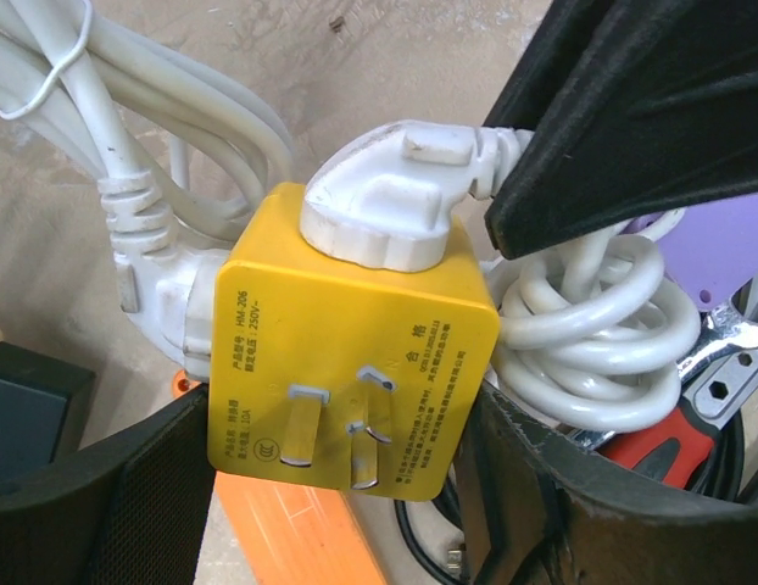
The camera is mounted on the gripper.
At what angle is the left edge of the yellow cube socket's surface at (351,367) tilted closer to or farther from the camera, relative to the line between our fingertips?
1 degree farther from the camera
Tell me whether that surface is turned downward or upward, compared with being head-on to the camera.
downward
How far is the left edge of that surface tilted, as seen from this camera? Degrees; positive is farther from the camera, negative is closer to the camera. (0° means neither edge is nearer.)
3
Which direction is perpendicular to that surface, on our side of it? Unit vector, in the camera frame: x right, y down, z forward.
x=0.00, y=0.45, z=-0.89
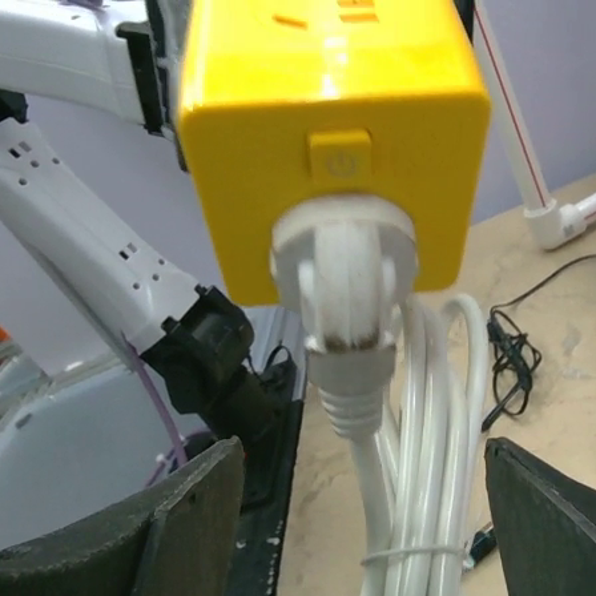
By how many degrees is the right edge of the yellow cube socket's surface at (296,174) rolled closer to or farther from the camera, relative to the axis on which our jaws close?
7 degrees farther from the camera
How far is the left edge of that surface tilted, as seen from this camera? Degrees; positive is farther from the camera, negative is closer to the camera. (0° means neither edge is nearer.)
-3
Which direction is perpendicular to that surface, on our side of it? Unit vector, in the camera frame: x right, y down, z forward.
x=0.05, y=0.78, z=-0.63
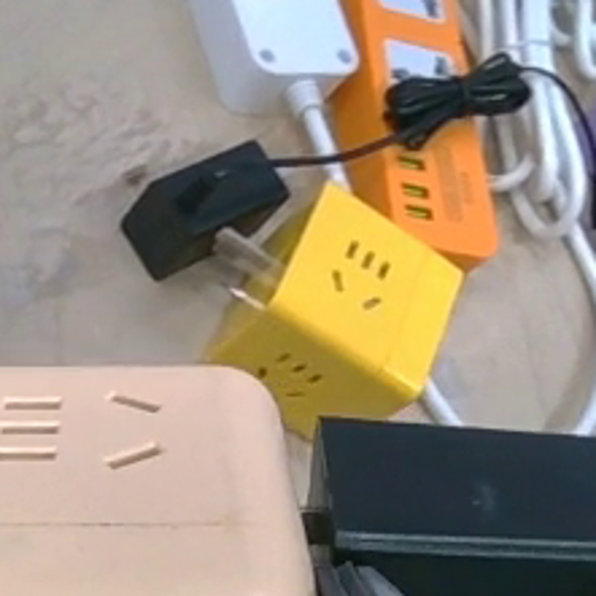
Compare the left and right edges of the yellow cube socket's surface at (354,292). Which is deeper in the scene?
the right edge
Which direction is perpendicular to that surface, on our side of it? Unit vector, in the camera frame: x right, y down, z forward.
x=0.48, y=-0.39, z=-0.78
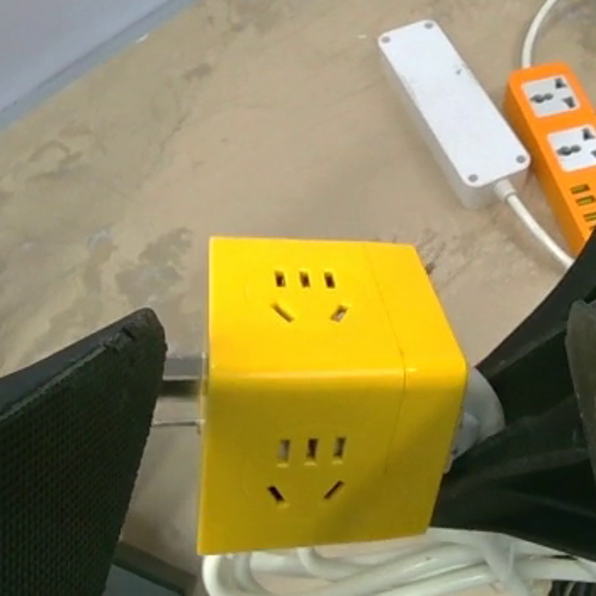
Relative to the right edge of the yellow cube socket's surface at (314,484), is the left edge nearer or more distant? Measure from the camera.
nearer
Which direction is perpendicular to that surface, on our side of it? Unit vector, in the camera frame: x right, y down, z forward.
x=0.11, y=0.59, z=-0.80
